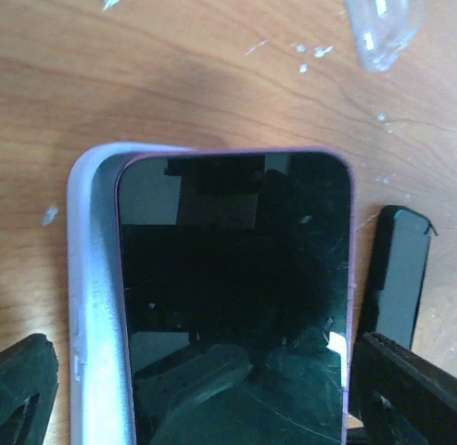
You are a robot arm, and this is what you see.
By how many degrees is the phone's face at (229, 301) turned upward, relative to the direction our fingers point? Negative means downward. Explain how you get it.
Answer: Normal (right, down, forward): [0.17, 0.11, -0.98]
Fingers: [-0.06, -0.42, 0.91]
Result: 18
